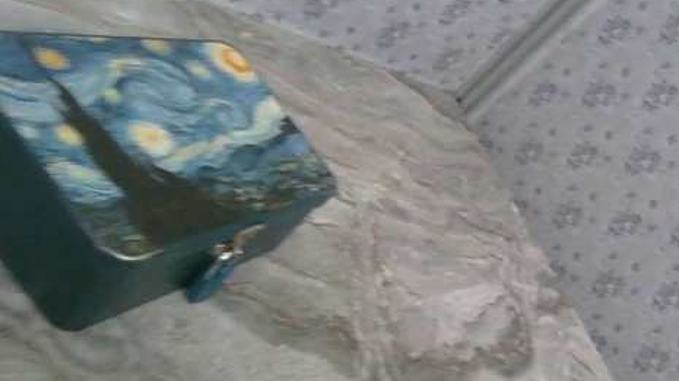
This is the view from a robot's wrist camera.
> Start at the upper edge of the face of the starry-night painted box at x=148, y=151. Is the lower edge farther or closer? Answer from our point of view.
Closer.
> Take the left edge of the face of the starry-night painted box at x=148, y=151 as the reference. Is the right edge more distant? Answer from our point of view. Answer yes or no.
Yes.
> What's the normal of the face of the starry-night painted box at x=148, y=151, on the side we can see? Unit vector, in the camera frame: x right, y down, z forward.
x=0.58, y=-0.58, z=-0.57
